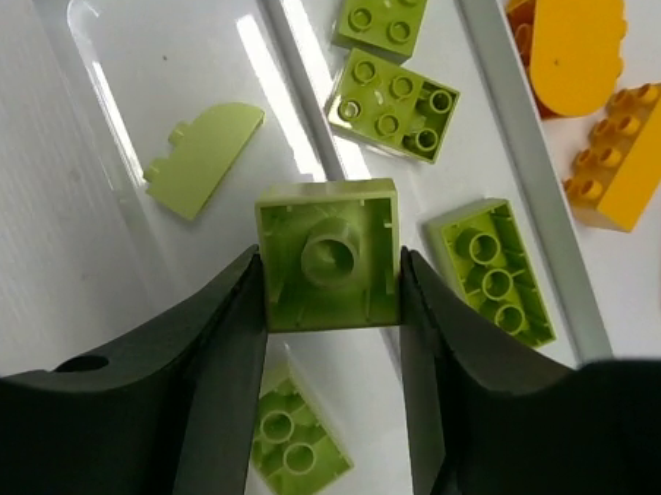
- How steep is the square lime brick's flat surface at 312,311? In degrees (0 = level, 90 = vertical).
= 6°
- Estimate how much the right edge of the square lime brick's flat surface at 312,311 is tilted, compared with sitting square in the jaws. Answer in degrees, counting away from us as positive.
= 4
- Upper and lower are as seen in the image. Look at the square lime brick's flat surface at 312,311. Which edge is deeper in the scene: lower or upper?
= lower
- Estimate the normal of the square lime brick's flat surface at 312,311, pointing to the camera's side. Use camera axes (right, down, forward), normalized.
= x=0.01, y=0.16, z=-0.99
